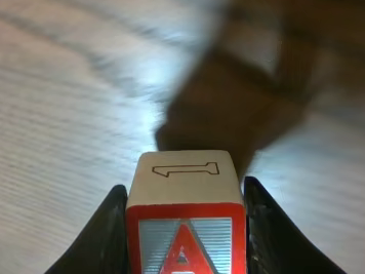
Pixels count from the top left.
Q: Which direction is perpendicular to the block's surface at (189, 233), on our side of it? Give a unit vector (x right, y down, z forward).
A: x=0.01, y=0.32, z=-0.95
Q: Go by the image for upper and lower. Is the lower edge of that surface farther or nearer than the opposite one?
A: Farther
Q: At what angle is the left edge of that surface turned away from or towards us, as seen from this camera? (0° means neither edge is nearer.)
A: 2 degrees towards us
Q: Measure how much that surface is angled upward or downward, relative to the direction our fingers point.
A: 14 degrees upward
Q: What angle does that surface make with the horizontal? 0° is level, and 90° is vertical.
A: 23 degrees
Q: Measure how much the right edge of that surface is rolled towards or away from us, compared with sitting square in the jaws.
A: 0 degrees
